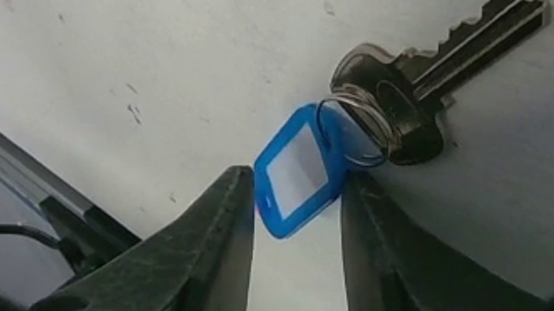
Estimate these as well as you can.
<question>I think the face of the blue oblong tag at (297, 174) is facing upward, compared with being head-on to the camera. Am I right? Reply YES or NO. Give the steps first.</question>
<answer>Normal (right, down, forward): x=-0.79, y=0.29, z=-0.55
Result: NO</answer>
